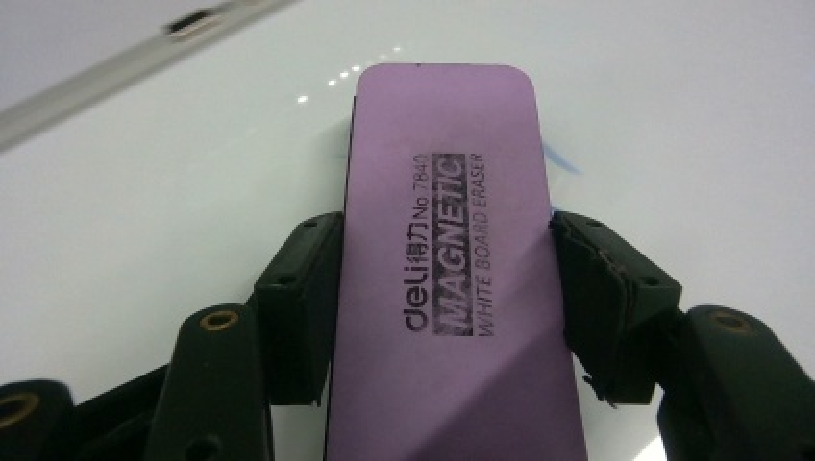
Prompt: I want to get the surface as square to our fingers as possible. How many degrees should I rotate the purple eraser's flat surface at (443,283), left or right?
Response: turn it left by 2°

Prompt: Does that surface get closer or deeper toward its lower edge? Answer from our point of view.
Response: closer

